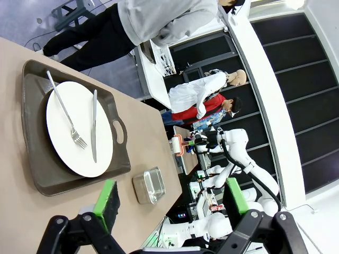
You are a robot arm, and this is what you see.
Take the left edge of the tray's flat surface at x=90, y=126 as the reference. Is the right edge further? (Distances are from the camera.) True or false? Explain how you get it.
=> Normal (right, down, forward): [0.90, -0.30, -0.32]
Result: True.
